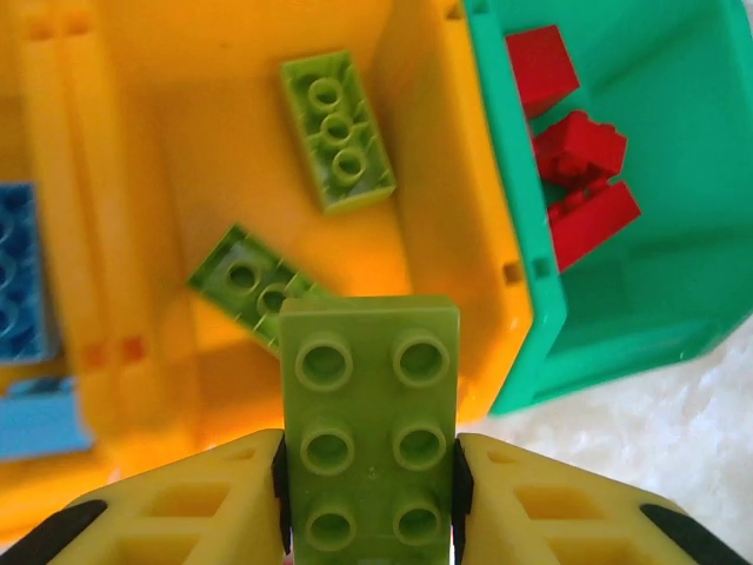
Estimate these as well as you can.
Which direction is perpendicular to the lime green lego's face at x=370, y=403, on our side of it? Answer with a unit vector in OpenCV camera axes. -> (0.06, 0.17, -0.98)
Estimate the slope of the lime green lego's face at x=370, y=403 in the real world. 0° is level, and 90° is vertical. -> 19°
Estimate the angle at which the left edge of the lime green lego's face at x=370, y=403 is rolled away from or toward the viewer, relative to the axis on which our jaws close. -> Toward by 3°
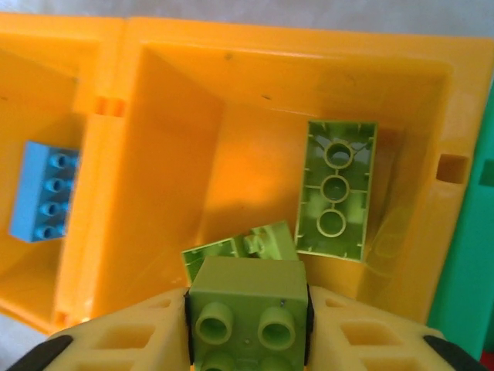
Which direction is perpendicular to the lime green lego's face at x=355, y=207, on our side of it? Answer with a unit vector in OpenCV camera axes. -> (-0.38, -0.02, -0.93)
